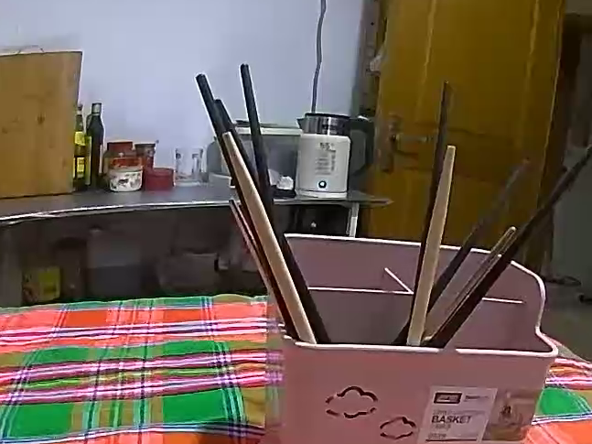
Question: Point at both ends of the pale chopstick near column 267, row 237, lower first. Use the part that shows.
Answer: column 308, row 343 and column 225, row 132

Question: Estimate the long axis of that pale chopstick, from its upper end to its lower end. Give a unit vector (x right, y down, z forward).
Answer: (0.33, 0.90, 0.28)

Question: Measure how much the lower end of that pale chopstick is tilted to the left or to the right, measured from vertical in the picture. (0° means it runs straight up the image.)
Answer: right by 22 degrees

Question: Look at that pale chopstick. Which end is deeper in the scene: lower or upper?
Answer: lower

